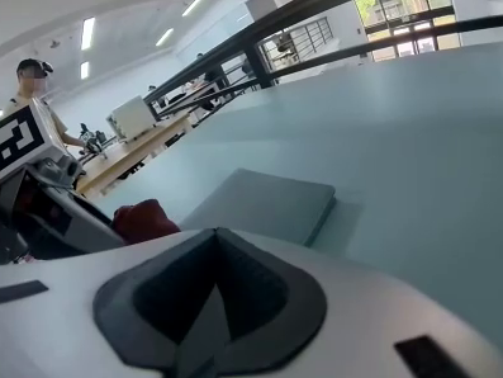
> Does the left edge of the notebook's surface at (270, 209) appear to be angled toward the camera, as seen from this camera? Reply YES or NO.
NO
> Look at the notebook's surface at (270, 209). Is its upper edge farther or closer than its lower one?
Farther
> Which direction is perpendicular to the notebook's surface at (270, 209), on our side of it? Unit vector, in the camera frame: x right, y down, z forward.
[-0.36, -0.71, -0.60]
